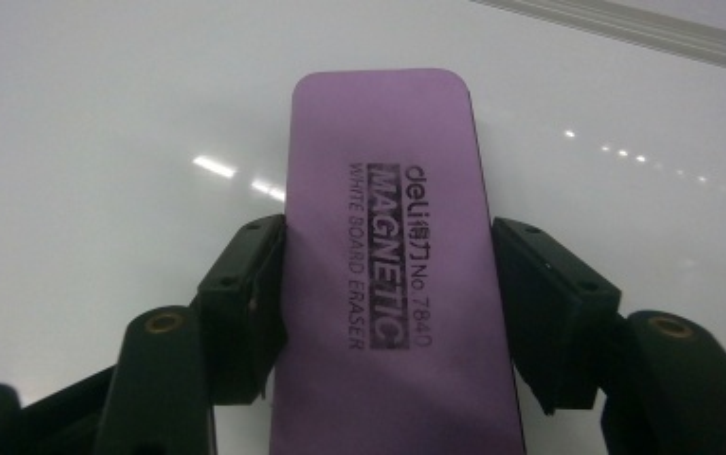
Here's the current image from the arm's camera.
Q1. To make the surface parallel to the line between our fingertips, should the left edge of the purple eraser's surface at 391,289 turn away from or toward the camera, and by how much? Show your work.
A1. Normal (right, down, forward): x=-0.04, y=-0.35, z=-0.94
Line between the fingertips: x=1.00, y=0.01, z=0.05
Result: Turn it 5° toward the camera.

